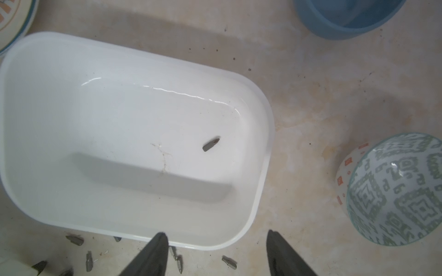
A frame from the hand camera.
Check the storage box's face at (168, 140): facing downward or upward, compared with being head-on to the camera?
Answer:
downward
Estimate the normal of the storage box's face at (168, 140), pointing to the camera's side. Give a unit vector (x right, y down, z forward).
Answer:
x=0.02, y=0.12, z=-0.99
